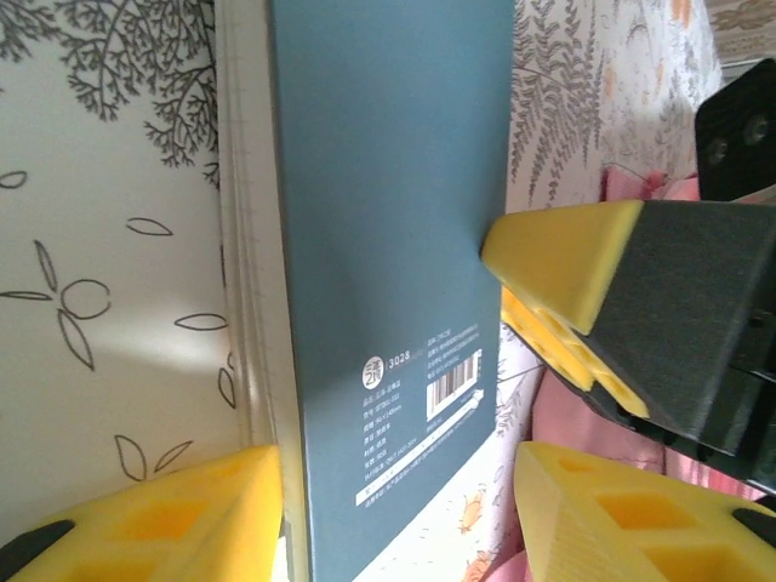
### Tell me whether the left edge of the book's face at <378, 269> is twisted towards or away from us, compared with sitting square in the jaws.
Towards us

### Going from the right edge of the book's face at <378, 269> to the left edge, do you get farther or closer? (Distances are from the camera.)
Closer

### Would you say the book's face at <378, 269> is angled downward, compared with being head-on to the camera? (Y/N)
Y

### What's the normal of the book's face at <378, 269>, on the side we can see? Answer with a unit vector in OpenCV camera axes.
[0.79, 0.16, -0.59]

